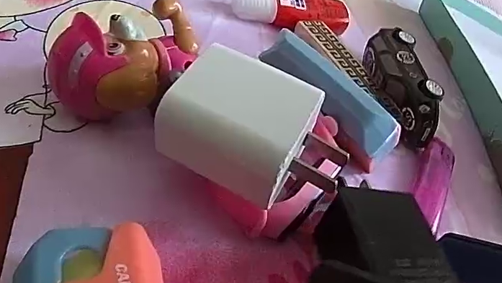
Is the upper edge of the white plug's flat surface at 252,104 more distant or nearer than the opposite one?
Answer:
More distant.
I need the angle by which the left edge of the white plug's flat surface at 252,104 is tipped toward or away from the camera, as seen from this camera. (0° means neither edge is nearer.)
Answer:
12 deg toward.
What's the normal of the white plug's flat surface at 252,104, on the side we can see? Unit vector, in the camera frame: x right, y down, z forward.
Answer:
x=0.16, y=-0.62, z=-0.76
